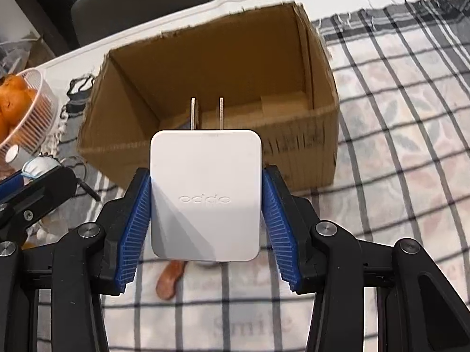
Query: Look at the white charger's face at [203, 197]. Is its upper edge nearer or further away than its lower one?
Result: nearer
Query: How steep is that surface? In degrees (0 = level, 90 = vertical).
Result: 37 deg
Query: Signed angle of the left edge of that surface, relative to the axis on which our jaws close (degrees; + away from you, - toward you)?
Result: 5
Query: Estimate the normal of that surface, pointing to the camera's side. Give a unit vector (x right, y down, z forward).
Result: [0.01, 0.13, -0.99]
